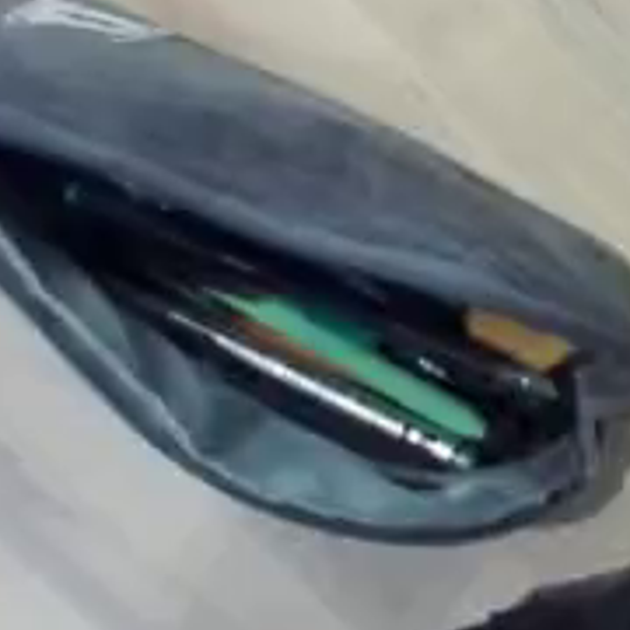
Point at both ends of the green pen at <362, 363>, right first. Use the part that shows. <486, 437> and <227, 283>
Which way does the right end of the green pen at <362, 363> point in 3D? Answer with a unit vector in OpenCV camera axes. (0.82, 0.52, -0.23)
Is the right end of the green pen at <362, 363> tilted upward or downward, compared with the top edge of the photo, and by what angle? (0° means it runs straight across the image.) down by 31 deg
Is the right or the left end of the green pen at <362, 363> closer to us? right
